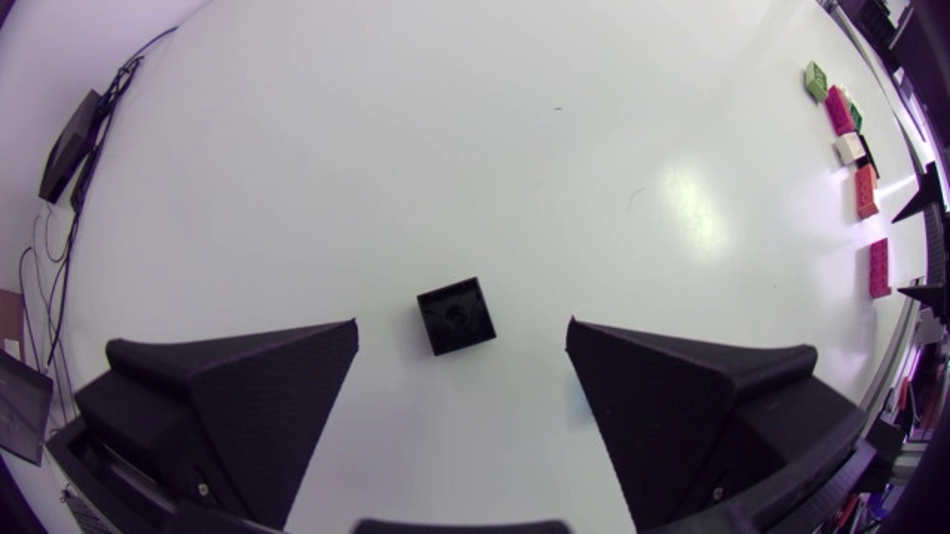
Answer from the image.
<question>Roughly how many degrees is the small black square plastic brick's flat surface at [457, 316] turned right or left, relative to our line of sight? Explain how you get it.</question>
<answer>Normal (right, down, forward): (-0.04, -0.15, -0.99)
Result: left by 5°</answer>
